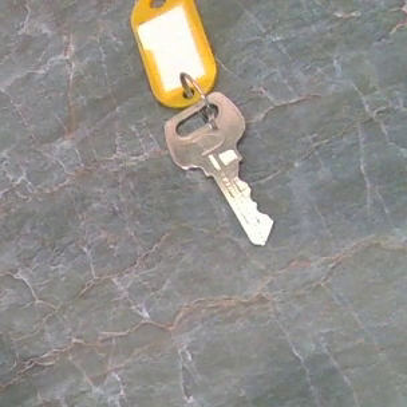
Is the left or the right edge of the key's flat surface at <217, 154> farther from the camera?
Left.
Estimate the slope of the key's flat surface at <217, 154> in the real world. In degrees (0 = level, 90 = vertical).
4 deg.
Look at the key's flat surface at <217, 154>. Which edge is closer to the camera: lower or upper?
Lower.
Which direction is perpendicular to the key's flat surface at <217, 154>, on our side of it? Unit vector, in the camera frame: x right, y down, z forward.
[-0.19, -0.28, -0.94]
